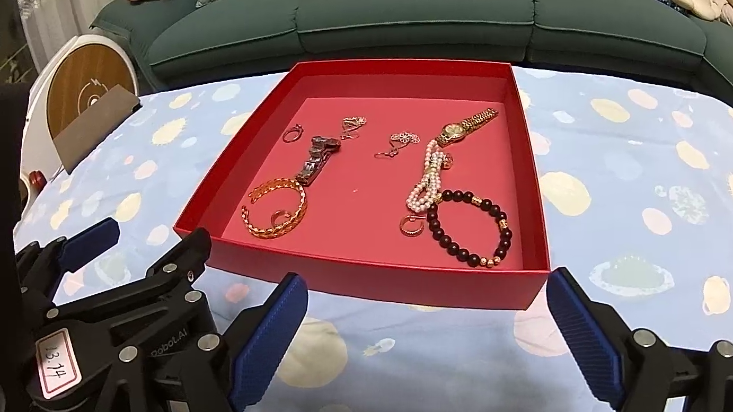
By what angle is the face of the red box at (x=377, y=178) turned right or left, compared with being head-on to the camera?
11 degrees left
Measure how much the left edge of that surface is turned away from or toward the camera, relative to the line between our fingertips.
2 degrees away
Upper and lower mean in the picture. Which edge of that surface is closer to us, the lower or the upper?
Lower
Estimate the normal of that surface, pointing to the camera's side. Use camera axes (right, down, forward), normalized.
x=-0.16, y=-0.64, z=-0.75
